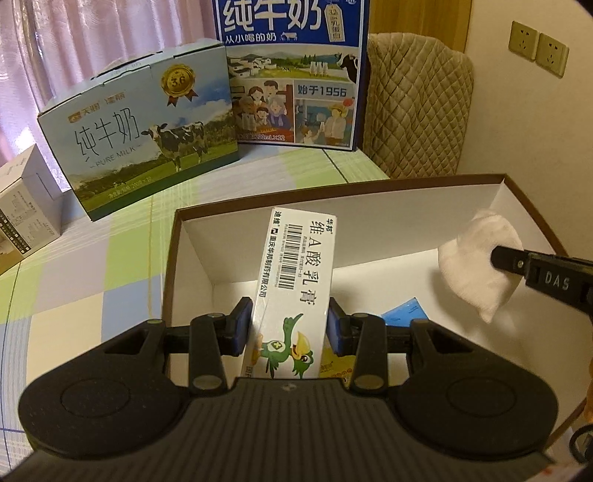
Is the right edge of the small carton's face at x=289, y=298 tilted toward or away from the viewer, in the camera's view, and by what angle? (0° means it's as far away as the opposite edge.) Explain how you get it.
Normal (right, down, forward): [0.06, -0.39, -0.92]
Result: away by 2 degrees
